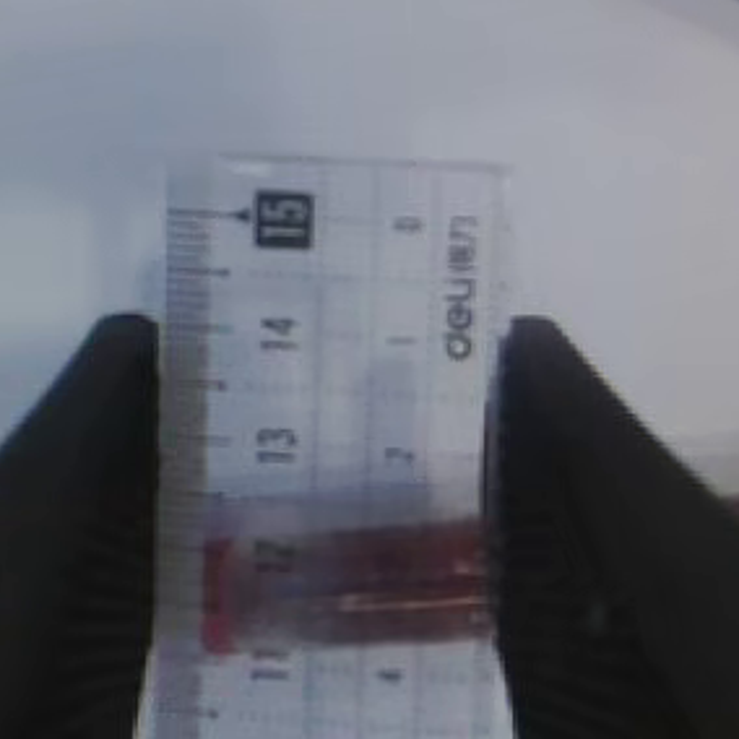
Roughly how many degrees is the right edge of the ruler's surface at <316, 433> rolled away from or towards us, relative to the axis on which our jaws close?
1° towards.
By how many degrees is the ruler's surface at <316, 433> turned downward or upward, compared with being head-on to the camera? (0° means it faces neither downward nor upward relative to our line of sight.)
17° down.
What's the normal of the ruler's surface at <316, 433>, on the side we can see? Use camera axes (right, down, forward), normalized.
[0.02, 0.25, -0.97]
